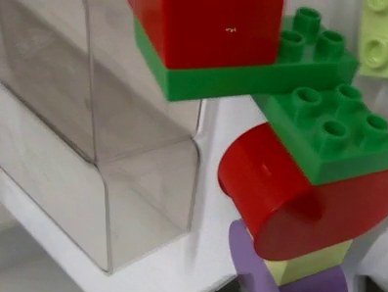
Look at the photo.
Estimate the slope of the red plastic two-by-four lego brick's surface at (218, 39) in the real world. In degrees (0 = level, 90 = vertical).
63°
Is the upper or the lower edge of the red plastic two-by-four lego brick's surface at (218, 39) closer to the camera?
Upper
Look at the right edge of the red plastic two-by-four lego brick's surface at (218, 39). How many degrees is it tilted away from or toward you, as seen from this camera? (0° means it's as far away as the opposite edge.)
15° away
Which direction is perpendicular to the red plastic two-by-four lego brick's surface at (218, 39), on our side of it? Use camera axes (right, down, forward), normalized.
[0.21, 0.55, -0.81]
